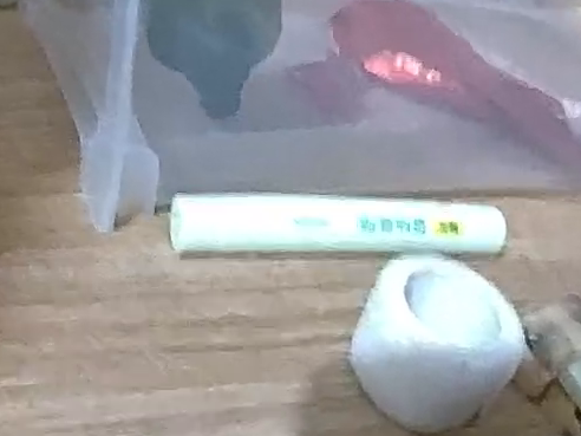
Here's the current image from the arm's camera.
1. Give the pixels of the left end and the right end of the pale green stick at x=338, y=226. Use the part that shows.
x=167, y=224 and x=507, y=233
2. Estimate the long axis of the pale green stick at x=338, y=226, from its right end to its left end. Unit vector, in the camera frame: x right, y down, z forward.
[-0.93, -0.01, -0.37]
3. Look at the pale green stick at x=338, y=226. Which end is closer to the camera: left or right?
The left end.
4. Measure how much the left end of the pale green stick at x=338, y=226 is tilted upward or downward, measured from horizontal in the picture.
Upward by 2 deg.
